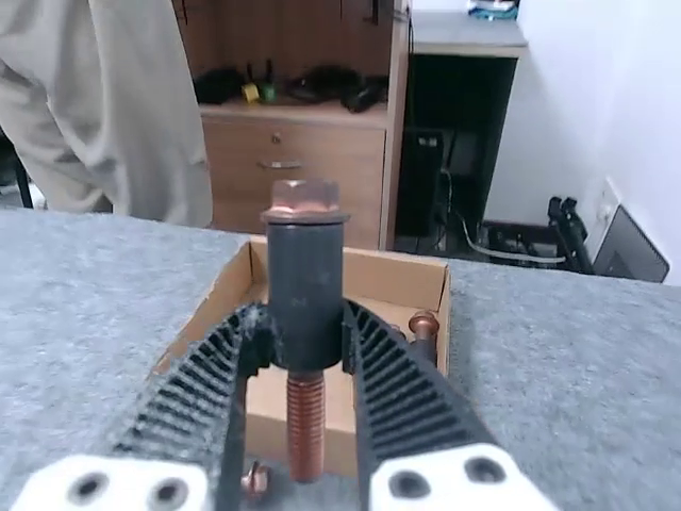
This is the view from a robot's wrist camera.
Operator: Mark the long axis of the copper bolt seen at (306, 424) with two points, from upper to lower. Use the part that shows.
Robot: (306, 372) and (306, 481)
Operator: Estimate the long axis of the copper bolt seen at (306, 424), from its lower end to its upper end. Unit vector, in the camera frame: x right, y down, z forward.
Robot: x=0.02, y=-0.96, z=-0.28
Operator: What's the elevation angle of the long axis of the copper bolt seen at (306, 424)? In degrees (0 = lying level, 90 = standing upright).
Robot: 72°
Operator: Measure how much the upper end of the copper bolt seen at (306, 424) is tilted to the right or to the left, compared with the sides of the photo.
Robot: 0°
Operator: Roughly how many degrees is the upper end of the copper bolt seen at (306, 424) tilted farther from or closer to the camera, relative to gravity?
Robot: 18° farther
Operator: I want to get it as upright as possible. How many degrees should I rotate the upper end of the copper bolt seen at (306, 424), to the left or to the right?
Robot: Turn it 4° left
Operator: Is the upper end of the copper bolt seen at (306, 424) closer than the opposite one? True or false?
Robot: True
